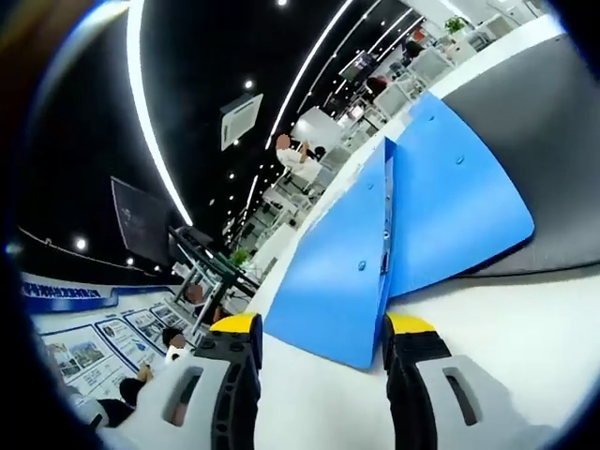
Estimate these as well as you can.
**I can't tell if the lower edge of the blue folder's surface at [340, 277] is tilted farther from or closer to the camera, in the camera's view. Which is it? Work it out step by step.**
Normal (right, down, forward): [-0.90, -0.40, -0.17]
Result: closer to the camera

